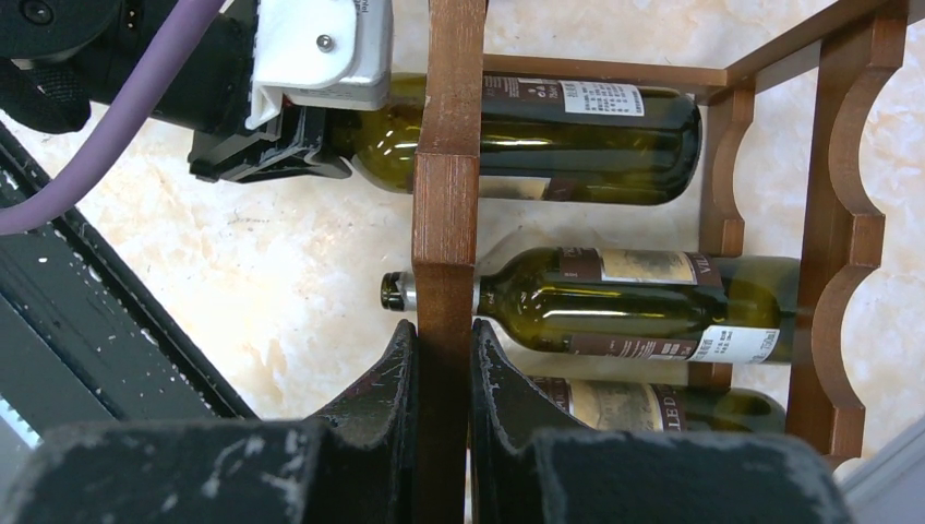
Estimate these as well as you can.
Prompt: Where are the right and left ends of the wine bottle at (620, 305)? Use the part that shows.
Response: (798, 318) and (473, 294)

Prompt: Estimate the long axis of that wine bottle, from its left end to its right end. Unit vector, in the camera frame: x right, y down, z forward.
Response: [0.99, 0.07, -0.07]

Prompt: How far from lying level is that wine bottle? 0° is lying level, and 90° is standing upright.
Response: 7 degrees

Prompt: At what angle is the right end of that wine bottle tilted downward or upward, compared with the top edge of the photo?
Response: Downward by 4 degrees

